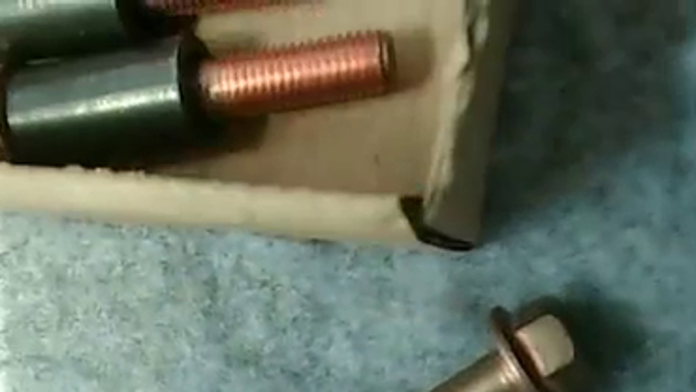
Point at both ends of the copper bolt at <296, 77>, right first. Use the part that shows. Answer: <393, 62> and <201, 92>
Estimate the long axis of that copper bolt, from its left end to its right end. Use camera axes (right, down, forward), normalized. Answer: (0.98, -0.08, -0.20)
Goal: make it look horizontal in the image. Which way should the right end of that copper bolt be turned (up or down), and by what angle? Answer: turn it 9° down
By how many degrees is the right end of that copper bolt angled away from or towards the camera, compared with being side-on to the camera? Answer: 14° towards the camera
